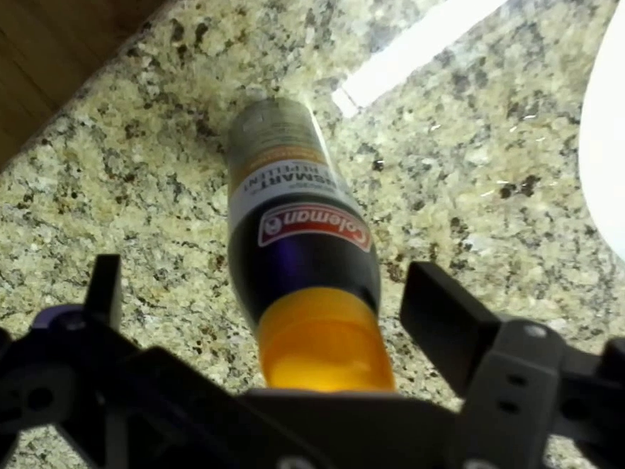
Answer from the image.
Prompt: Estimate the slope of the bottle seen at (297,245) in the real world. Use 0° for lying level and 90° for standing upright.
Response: 80°.

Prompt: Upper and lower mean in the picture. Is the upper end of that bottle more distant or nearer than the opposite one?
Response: More distant.

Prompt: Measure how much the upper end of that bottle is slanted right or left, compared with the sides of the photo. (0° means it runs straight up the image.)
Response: 13° left.

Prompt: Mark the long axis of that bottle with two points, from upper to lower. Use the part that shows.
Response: (264,100) and (332,399)

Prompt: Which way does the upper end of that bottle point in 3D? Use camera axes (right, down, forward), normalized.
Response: (-0.16, -0.61, 0.78)

